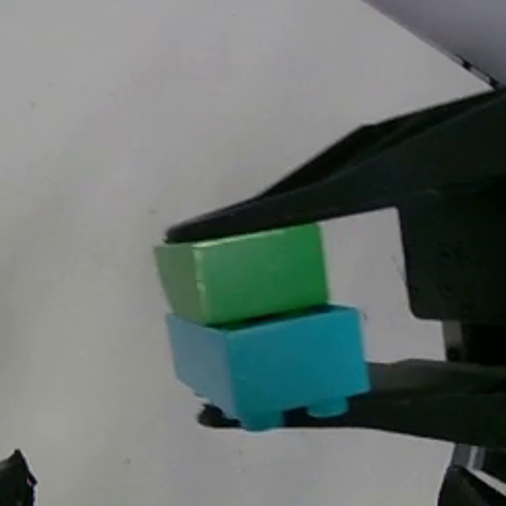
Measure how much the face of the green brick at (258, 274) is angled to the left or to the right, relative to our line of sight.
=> 14 deg right
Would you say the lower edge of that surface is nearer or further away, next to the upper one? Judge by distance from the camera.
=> nearer
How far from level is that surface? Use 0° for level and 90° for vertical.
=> 18 deg
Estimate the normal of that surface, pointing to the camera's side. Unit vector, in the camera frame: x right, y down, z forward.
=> [0.23, -0.21, -0.95]
